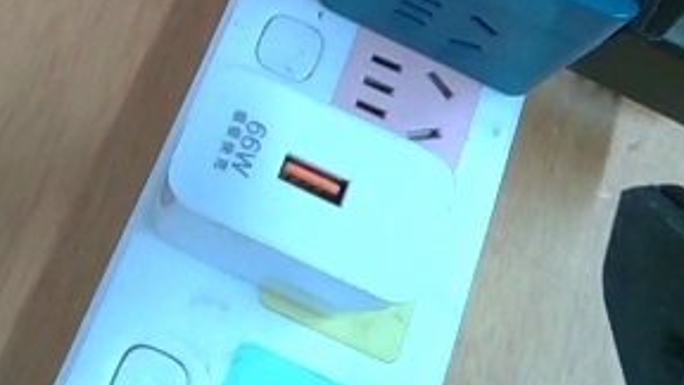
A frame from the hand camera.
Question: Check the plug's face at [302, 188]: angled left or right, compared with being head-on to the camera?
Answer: right

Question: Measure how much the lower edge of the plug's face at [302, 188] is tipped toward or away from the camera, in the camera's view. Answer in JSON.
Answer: {"direction": "toward", "degrees": 10}

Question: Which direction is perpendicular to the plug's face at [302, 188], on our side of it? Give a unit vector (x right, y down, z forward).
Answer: x=0.25, y=-0.17, z=-0.95

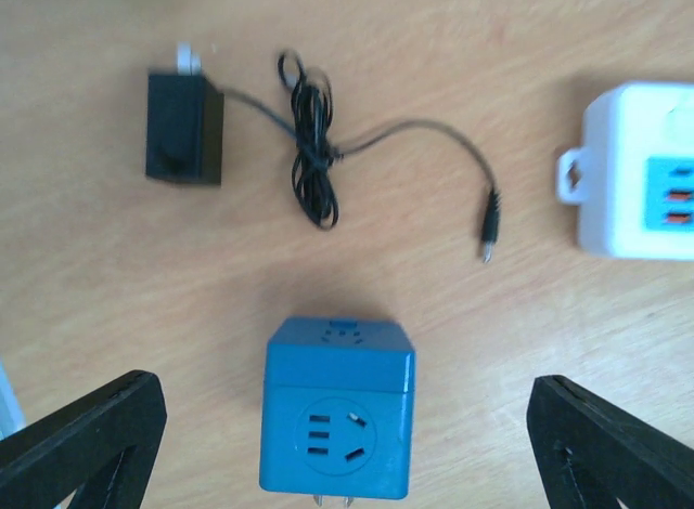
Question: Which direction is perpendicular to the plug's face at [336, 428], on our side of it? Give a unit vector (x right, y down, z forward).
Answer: x=-0.02, y=0.03, z=-1.00

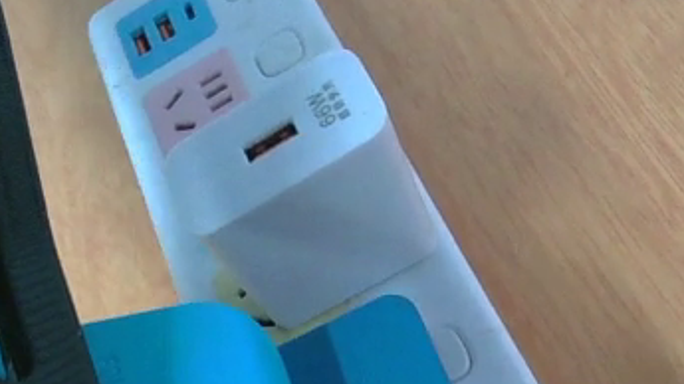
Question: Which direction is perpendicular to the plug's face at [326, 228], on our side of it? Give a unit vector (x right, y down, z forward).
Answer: x=0.32, y=0.70, z=-0.64

